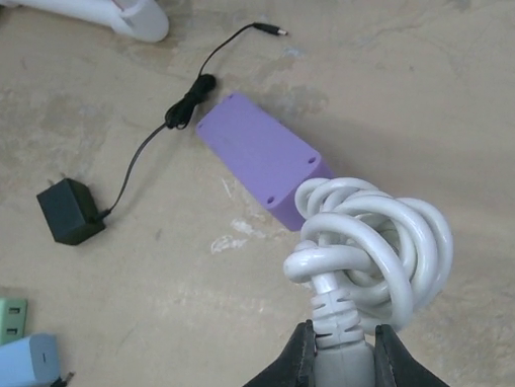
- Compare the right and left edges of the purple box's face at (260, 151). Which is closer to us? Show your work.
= Normal (right, down, forward): (-0.54, -0.56, -0.63)
Result: the right edge
